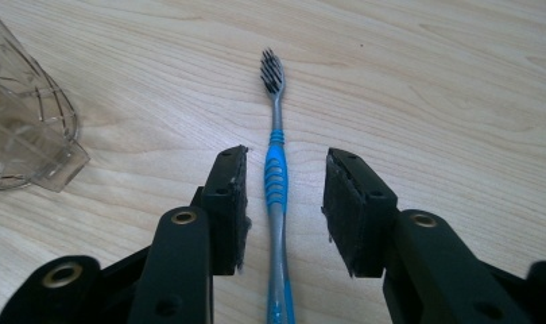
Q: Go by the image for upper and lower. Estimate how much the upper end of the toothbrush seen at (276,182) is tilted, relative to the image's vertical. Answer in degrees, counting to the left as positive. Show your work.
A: Ends: upper (274,48); lower (278,323)
Result: 1
